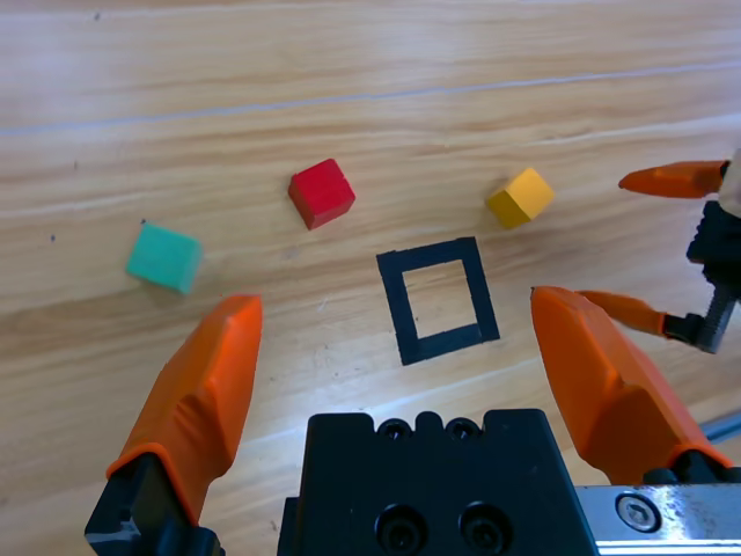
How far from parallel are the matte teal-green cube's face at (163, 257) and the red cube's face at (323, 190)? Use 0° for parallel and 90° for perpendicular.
1 deg
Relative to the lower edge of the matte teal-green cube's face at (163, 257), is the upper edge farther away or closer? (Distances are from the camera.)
farther away
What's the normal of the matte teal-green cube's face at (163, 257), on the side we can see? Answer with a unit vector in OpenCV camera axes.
x=0.23, y=-0.17, z=-0.96
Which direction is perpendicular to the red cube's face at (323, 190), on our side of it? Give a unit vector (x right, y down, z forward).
x=0.24, y=-0.18, z=-0.95
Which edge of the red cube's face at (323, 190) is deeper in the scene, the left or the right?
the right edge
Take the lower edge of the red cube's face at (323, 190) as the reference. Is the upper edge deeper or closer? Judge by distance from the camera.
deeper
